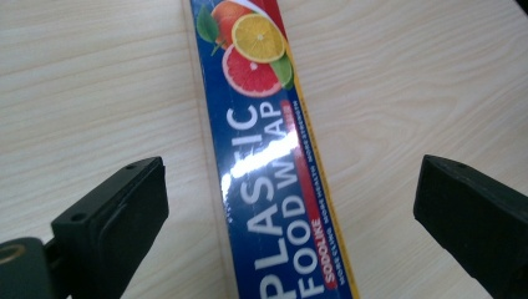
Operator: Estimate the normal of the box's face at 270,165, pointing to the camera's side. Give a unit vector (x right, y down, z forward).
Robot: [0.17, -0.31, -0.94]
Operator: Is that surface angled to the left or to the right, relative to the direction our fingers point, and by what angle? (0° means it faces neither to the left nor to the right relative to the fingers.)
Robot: Right by 12 deg.
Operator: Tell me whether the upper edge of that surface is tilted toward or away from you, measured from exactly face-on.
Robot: Away.
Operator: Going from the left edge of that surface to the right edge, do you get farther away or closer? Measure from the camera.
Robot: Farther away.
